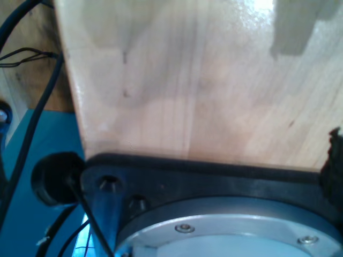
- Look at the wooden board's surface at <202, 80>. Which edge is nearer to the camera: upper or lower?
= upper
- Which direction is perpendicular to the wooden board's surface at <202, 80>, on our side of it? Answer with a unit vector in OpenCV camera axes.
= x=-0.06, y=0.70, z=-0.72
